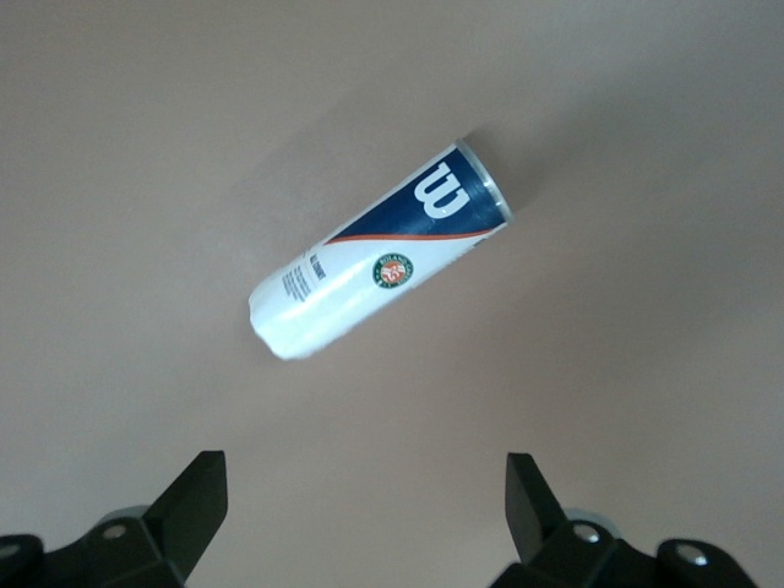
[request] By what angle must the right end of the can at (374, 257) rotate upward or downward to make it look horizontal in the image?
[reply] Turn it 35 deg downward
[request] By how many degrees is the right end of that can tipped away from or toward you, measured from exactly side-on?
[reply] 12 deg toward me
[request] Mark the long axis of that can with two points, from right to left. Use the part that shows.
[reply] (491, 176) and (258, 337)
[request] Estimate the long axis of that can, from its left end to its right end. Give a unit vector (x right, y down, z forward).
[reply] [0.82, -0.54, -0.20]
